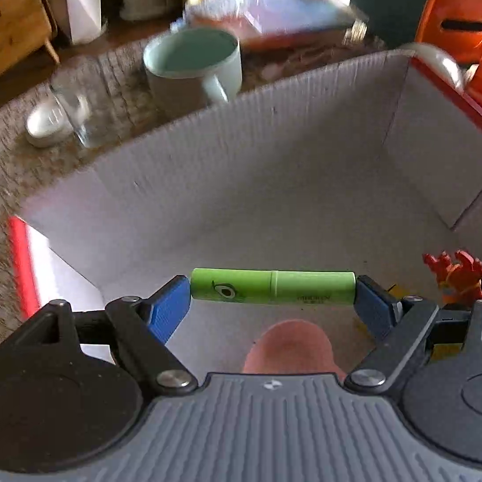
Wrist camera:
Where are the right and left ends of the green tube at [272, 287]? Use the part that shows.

[355, 287] and [190, 284]

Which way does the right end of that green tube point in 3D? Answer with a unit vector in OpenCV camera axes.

(0.97, 0.01, -0.23)

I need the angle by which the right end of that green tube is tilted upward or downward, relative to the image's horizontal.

downward by 1 deg

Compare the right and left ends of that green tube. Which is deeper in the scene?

the left end

